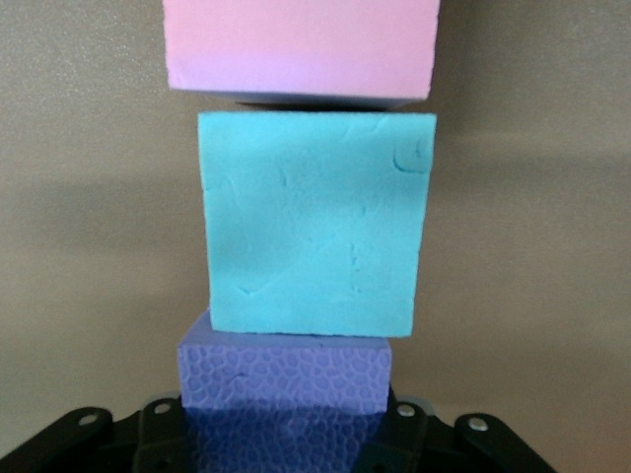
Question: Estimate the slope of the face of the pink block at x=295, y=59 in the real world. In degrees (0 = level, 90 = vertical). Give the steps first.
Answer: Normal (right, down, forward): (-0.03, 0.26, -0.96)
Up: (-0.04, 0.29, -0.95)
Result: 2 degrees

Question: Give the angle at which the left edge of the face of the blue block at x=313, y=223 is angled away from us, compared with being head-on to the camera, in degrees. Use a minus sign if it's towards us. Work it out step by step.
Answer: Normal (right, down, forward): (-0.04, 0.30, -0.95)
Result: 3

